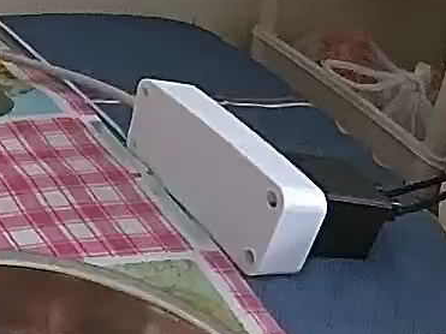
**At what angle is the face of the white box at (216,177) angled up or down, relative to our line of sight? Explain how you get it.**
Normal (right, down, forward): x=-0.75, y=-0.02, z=-0.66
Result: Up by 1°.

